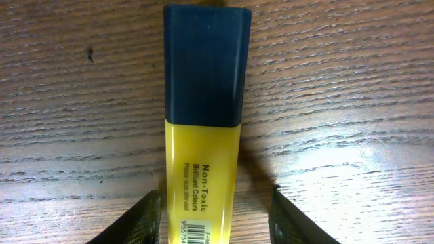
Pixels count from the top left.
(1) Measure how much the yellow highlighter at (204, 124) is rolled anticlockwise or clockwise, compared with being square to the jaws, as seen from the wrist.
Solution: clockwise by 3 degrees
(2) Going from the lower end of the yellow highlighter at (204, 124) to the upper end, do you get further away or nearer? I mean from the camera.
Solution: nearer
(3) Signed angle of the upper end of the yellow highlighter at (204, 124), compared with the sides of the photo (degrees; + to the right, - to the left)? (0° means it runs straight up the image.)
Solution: 2
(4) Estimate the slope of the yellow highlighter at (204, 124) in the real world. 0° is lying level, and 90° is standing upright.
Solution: 2 degrees
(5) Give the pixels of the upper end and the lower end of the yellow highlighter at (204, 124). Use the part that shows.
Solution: (209, 6) and (199, 243)
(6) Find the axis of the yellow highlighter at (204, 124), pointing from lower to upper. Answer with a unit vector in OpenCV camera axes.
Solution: [0.06, -0.94, -0.35]
